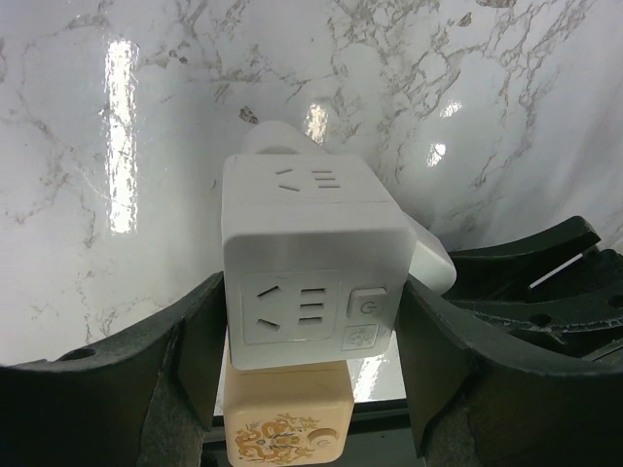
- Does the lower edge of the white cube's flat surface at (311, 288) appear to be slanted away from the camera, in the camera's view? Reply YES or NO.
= YES
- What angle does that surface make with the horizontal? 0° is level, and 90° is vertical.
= 8 degrees.
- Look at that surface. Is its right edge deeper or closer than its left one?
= Deeper.
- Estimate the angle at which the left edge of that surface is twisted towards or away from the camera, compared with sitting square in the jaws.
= 10 degrees towards the camera.
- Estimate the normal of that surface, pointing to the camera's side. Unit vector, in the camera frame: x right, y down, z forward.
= x=0.17, y=0.53, z=-0.83
